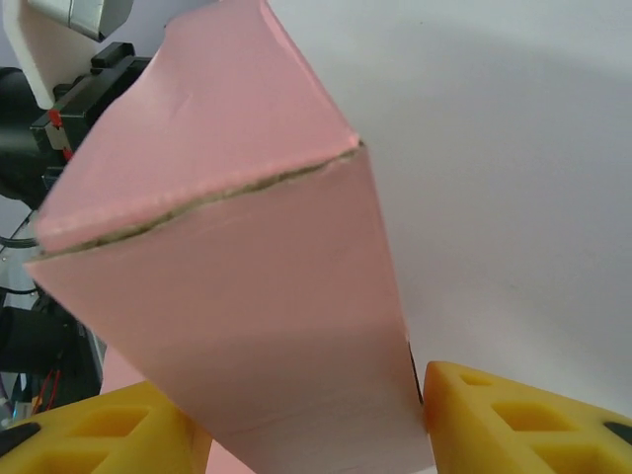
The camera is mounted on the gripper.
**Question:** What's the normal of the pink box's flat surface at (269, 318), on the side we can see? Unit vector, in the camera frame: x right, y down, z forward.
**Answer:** [0.20, 0.58, -0.79]

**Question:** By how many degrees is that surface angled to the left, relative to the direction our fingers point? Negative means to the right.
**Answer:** -12

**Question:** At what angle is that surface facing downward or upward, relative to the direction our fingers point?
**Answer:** 11° downward

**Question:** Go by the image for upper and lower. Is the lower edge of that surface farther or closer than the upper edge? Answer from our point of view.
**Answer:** farther

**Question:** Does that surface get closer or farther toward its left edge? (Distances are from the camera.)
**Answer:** closer

